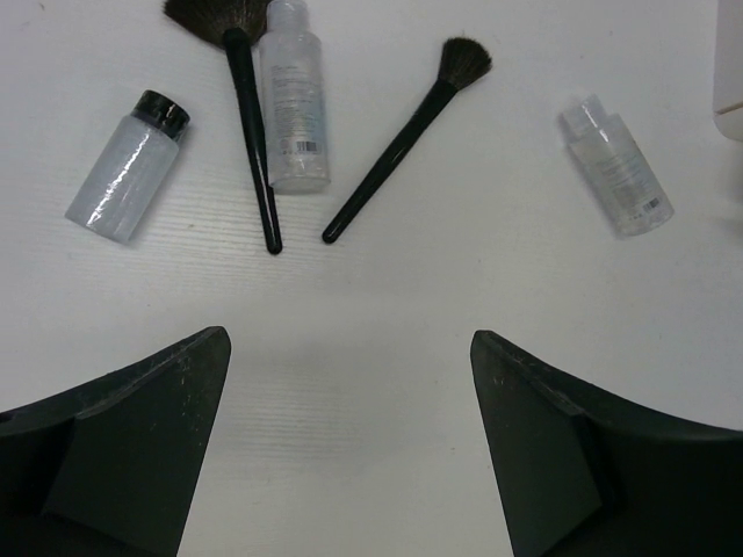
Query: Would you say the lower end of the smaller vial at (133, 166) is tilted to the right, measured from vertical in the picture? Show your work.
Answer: Ends: lower (96, 233); upper (170, 100)
Result: no
